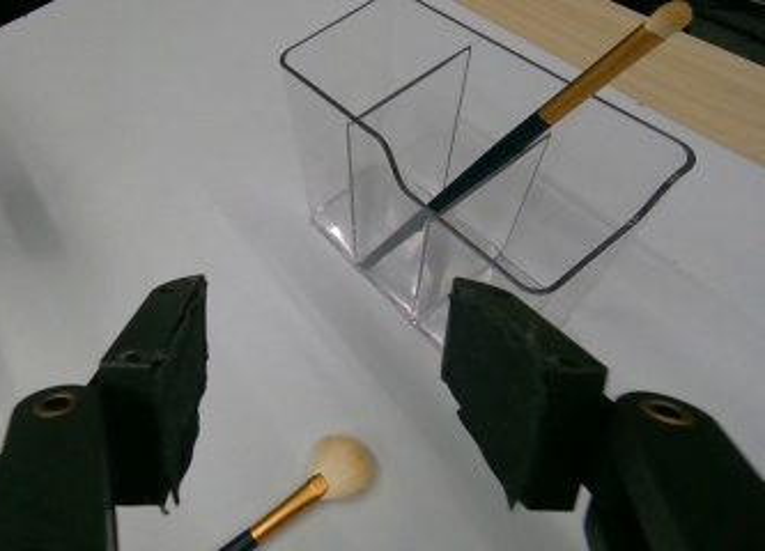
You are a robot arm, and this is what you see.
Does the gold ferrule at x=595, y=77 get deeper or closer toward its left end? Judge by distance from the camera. deeper
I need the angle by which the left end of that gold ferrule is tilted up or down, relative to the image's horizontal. 38 degrees down
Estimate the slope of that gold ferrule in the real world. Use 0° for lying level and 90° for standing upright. 55 degrees
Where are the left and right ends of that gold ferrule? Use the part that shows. x=543, y=117 and x=654, y=31
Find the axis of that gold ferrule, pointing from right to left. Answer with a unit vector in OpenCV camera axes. x=-0.58, y=0.42, z=0.70
